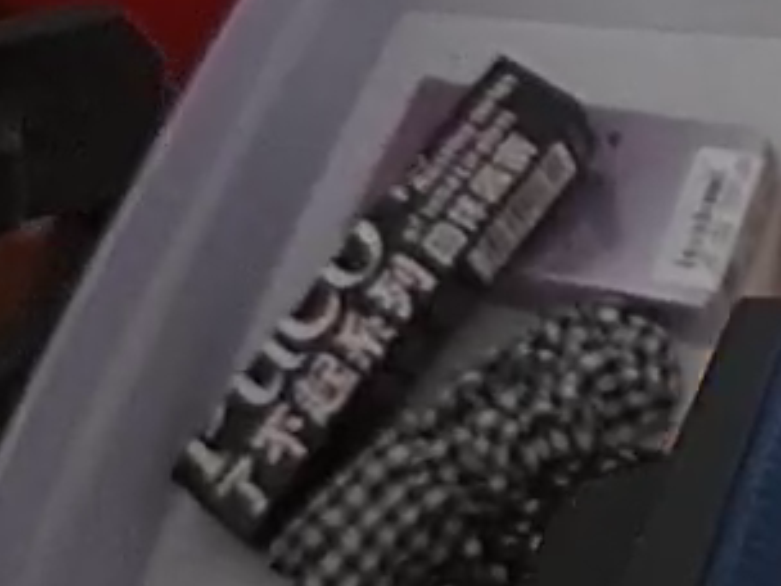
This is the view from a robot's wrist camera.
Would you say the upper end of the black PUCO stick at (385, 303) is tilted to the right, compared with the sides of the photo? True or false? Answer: True.
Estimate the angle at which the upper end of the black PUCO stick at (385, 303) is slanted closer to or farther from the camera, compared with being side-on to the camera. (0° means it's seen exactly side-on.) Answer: 7 degrees farther.
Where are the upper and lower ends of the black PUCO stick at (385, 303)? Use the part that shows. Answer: (561, 89) and (216, 519)
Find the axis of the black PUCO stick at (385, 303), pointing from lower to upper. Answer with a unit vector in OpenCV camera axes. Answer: [0.63, -0.76, 0.12]
